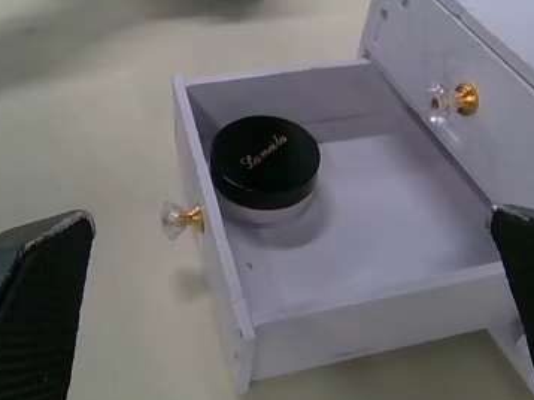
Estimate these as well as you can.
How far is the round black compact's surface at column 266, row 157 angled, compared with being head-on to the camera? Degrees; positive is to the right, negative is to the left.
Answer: 7
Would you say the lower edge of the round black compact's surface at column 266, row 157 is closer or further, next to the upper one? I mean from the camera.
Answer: closer
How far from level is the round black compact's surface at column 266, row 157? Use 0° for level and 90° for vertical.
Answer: 5 deg
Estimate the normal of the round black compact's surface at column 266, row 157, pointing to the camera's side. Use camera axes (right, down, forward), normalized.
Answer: [0.09, -0.59, -0.80]
